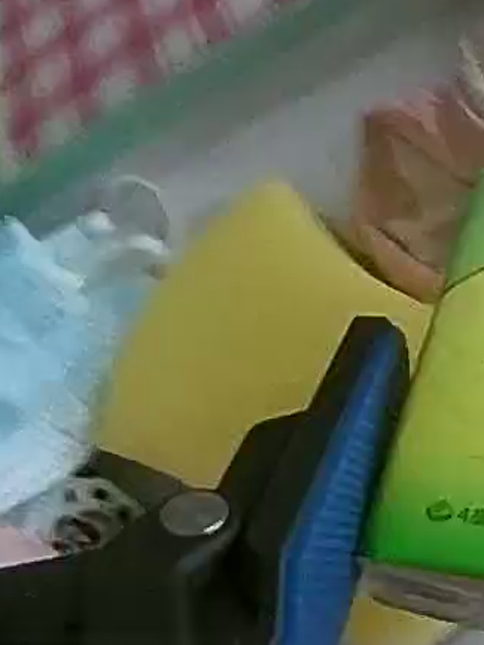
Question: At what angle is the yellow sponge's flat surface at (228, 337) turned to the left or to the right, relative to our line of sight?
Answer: left by 34°

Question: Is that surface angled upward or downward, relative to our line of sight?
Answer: up

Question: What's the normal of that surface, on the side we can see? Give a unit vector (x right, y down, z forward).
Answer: [-0.53, -0.28, -0.80]

